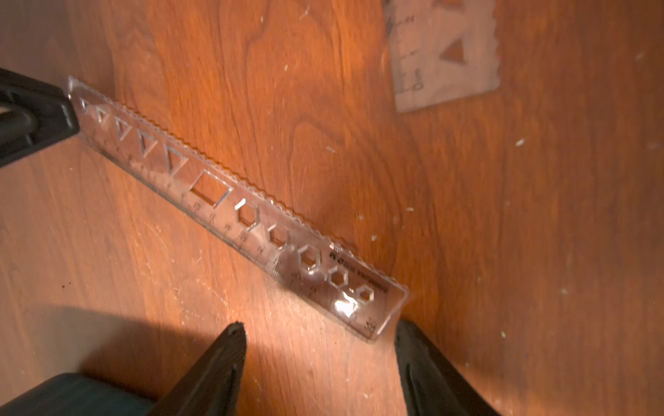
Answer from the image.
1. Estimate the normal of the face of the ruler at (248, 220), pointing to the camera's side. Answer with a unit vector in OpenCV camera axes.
[-0.28, 0.19, -0.94]
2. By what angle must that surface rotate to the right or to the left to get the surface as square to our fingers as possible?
Turn it 18° right.
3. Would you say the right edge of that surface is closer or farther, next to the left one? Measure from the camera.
Closer.
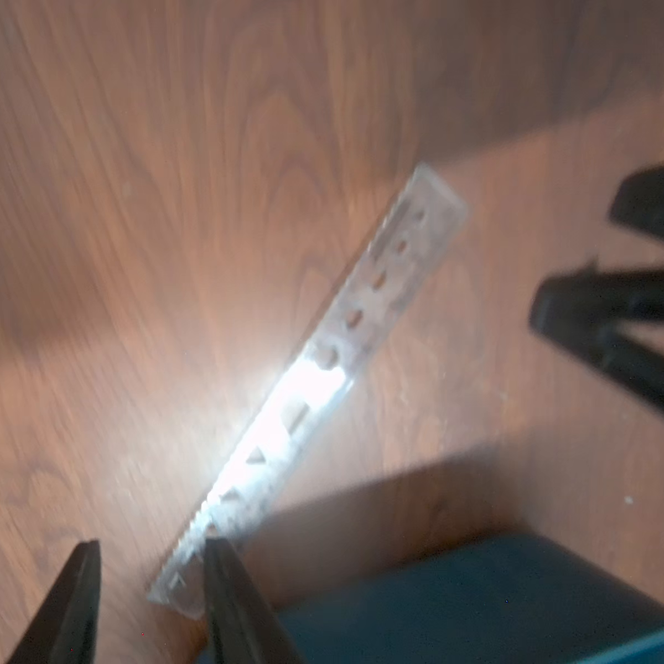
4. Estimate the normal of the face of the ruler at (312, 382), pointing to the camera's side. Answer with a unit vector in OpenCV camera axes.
[0.52, 0.25, -0.81]
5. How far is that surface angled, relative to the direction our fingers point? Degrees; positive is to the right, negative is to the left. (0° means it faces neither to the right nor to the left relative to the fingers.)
8
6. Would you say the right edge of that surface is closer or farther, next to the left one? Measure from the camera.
Farther.
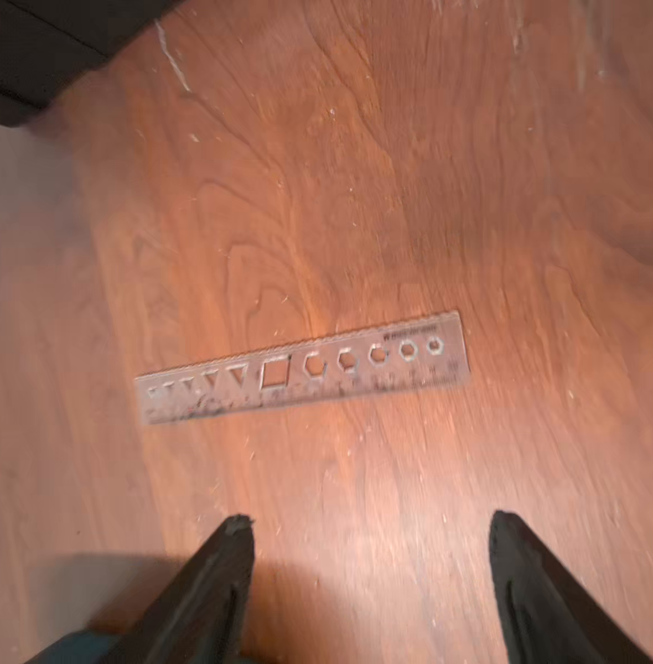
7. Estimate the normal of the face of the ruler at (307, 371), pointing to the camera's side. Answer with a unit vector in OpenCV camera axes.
[-0.45, 0.09, -0.89]
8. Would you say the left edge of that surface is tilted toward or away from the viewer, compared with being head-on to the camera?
Away.
